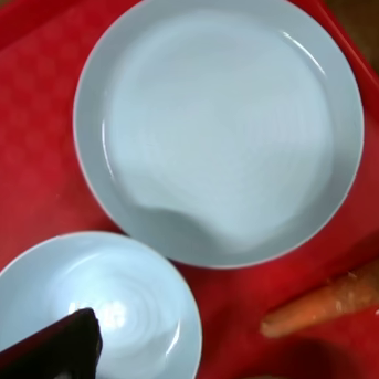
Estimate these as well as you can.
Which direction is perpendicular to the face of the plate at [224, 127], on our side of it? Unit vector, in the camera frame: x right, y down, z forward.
x=-0.09, y=-0.05, z=-0.99
